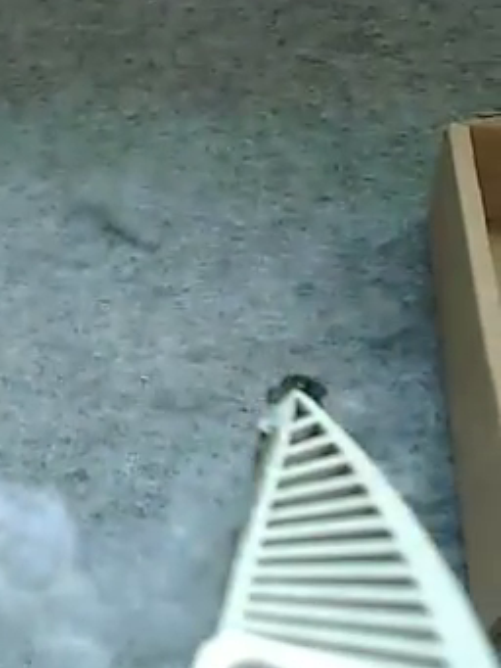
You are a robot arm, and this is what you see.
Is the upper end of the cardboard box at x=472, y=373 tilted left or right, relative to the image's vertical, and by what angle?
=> 2° left
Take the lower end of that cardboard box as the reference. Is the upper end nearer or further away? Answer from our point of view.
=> further away
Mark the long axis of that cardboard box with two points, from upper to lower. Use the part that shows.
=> x=461, y=117 and x=479, y=641
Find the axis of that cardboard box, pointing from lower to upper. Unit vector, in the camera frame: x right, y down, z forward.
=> (0.11, -0.78, 0.62)
